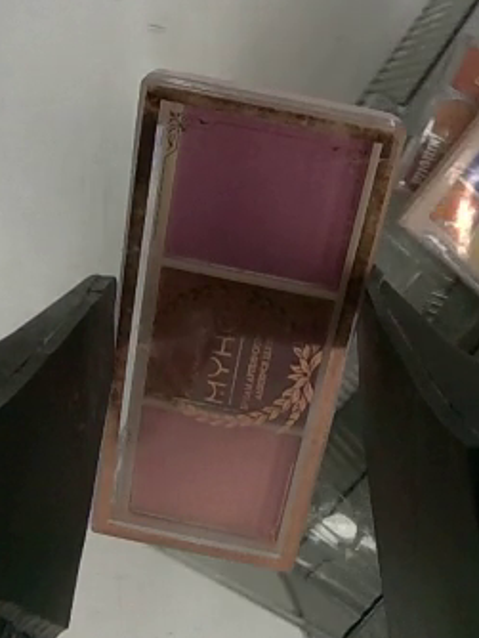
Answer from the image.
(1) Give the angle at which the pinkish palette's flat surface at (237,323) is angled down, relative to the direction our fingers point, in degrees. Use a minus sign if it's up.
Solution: -35
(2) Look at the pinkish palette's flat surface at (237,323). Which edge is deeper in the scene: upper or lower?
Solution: The lower edge
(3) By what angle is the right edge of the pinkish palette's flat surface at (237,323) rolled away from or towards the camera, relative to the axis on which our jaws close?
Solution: Towards the camera by 2 degrees
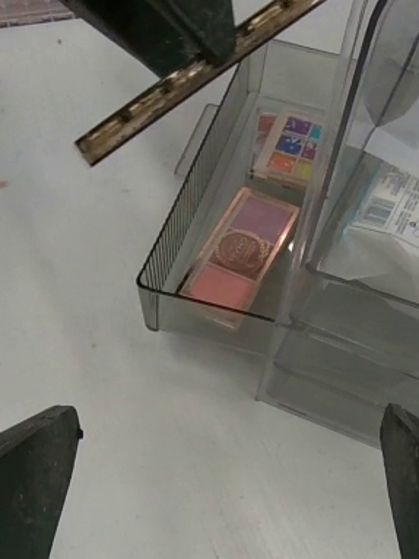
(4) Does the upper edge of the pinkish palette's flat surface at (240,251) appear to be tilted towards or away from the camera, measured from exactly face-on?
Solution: Away from the camera
